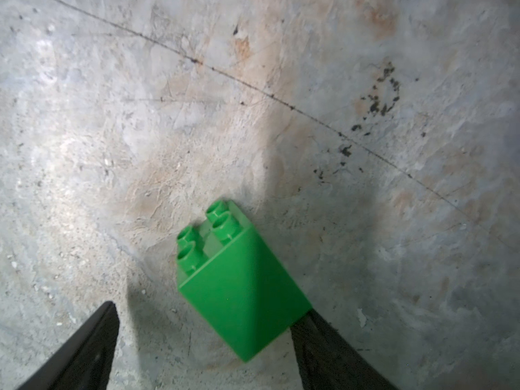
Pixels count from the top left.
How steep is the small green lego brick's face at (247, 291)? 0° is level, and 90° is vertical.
3°

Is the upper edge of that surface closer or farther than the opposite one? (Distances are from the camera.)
Closer

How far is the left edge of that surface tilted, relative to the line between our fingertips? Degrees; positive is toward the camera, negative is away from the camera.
4

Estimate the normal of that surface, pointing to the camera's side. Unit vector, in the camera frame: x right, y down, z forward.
x=0.31, y=0.20, z=-0.93

